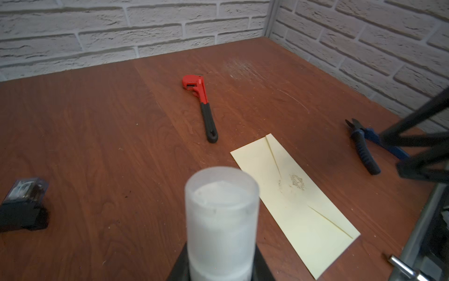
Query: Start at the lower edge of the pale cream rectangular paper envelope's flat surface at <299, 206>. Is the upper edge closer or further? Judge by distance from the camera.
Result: further
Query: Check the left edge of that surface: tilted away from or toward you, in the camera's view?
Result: toward me
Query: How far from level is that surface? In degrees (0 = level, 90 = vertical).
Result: 0 degrees
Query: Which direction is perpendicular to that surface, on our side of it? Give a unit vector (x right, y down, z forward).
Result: (0.14, -0.64, -0.76)
